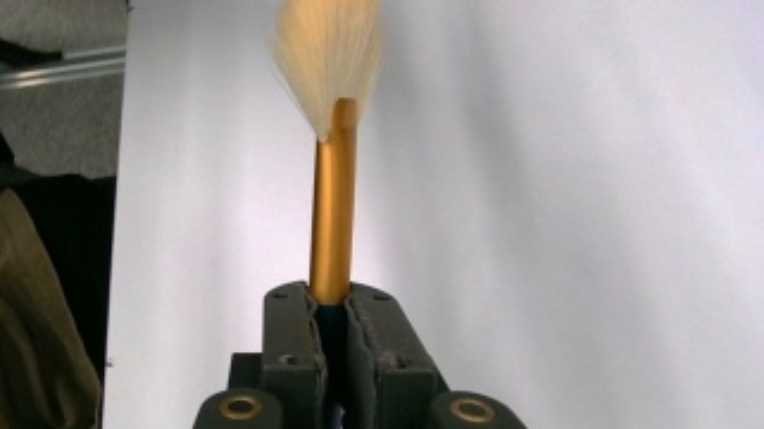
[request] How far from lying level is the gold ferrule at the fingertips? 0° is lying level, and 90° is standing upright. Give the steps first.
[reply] Ends: lower 328,304; upper 340,98
Axis, upper to lower (right, down, forward): x=-0.06, y=1.00, z=0.02
Up: x=0.05, y=-0.52, z=-0.85
Result: 33°
